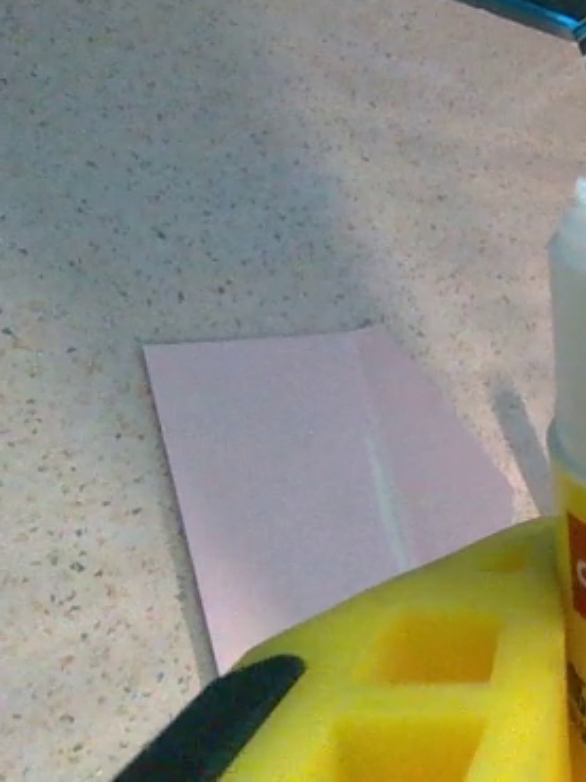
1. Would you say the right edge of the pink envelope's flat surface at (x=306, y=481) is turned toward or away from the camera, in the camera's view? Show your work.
Normal (right, down, forward): x=0.51, y=-0.31, z=-0.81
Result: Away.
